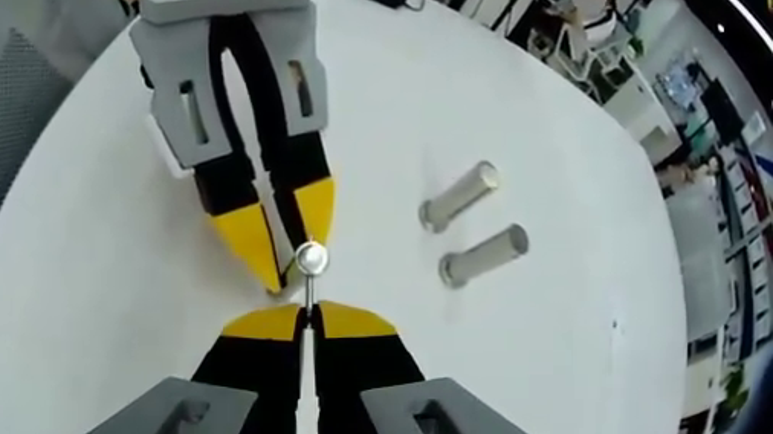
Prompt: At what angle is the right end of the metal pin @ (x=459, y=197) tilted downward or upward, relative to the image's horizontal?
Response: upward by 37 degrees

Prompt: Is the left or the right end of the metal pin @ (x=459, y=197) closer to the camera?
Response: the right end

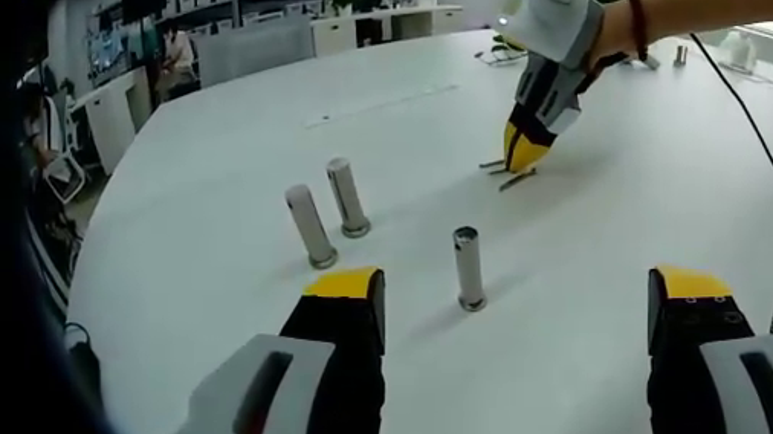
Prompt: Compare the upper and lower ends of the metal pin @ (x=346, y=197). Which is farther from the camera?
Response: the lower end

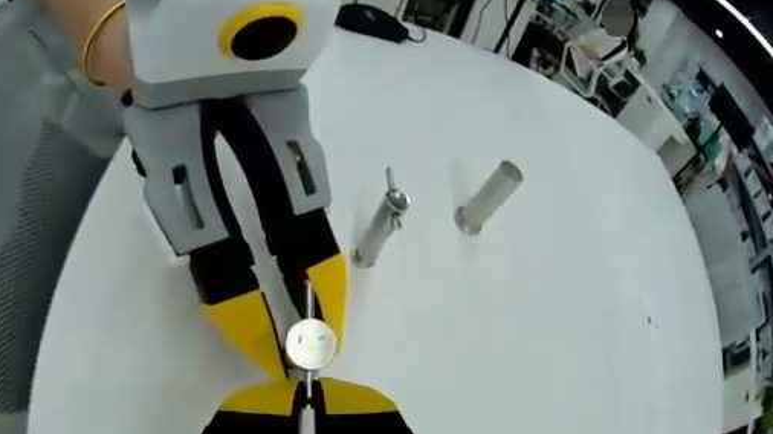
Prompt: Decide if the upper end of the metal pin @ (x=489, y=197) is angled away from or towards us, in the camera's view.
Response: towards us

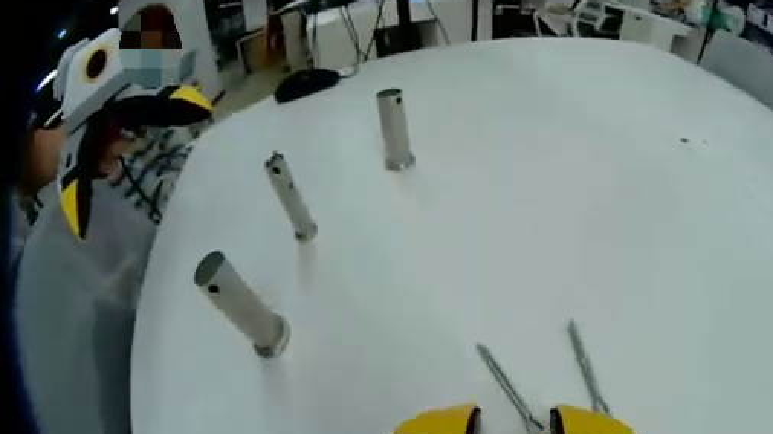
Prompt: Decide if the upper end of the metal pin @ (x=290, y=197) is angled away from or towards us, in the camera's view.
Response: towards us

